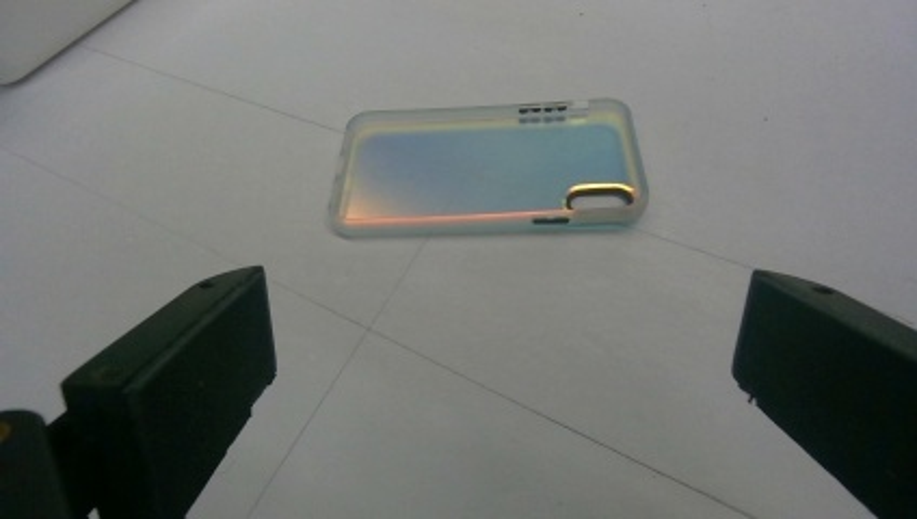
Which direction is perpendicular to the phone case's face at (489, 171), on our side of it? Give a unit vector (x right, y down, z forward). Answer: x=-0.11, y=-0.51, z=-0.86
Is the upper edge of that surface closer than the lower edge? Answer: No
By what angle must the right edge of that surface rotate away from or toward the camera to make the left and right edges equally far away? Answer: Turn it 5 degrees away from the camera
